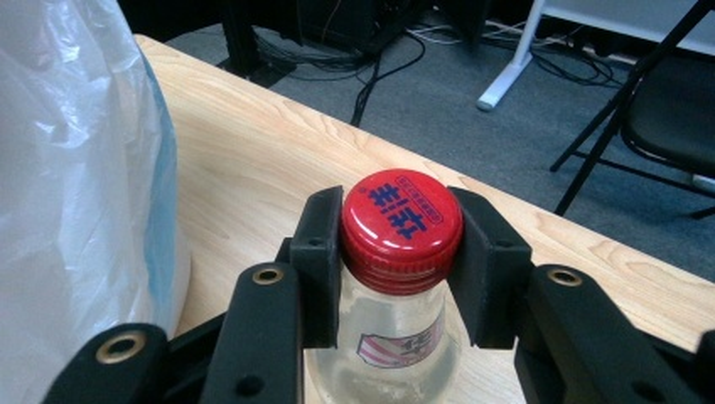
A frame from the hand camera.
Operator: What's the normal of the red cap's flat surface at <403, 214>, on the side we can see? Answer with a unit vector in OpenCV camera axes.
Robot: [0.04, -0.71, -0.71]
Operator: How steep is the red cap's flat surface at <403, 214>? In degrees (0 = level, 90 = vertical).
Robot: 5°.
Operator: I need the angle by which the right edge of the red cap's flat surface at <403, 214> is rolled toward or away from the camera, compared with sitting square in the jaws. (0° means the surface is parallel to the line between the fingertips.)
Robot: Away by 2°.
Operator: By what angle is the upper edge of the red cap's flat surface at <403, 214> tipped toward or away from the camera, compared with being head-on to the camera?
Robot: Away by 43°.
